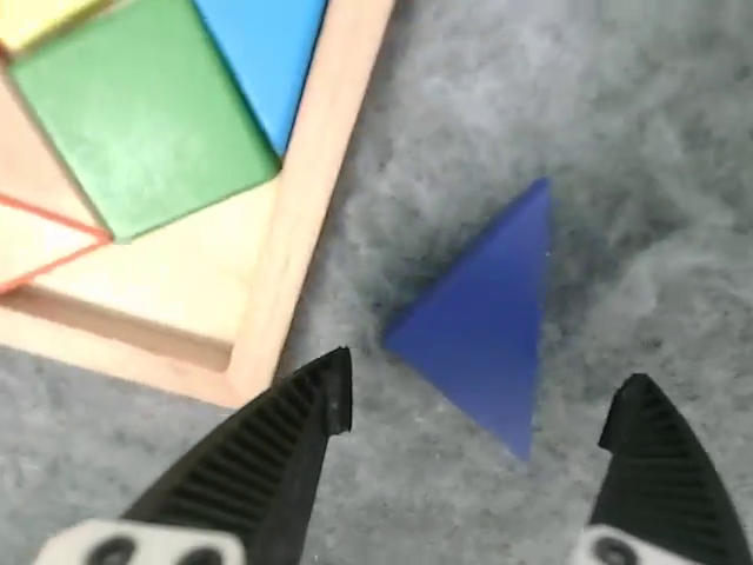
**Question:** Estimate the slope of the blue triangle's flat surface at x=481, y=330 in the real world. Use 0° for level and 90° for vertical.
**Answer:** 1 degree.

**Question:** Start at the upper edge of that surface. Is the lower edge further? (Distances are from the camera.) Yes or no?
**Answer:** Yes.

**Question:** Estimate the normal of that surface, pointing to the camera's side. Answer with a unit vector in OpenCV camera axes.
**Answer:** [-0.03, 0.39, -0.92]

